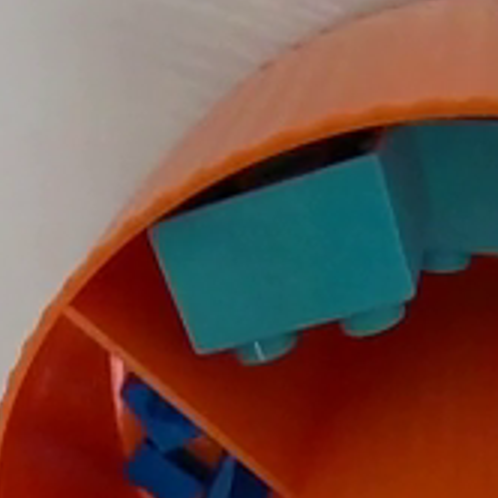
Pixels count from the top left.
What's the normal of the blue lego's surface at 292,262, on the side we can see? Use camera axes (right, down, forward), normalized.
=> x=-0.14, y=0.35, z=-0.92
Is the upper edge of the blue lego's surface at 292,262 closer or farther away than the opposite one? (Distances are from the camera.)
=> Closer.
